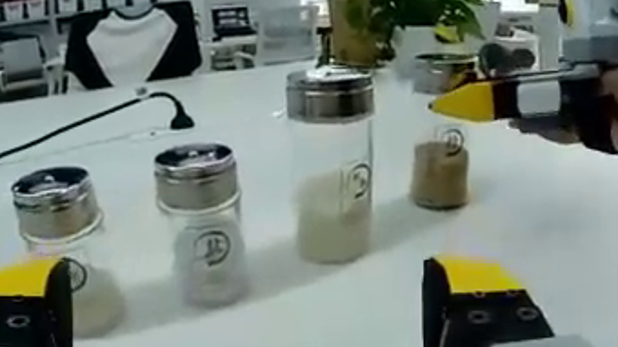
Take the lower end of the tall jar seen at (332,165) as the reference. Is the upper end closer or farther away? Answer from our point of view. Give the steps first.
Ends: upper (331,67); lower (329,262)
Axis, lower to upper (right, down, forward): x=-0.01, y=-0.94, z=-0.35
Result: Closer.

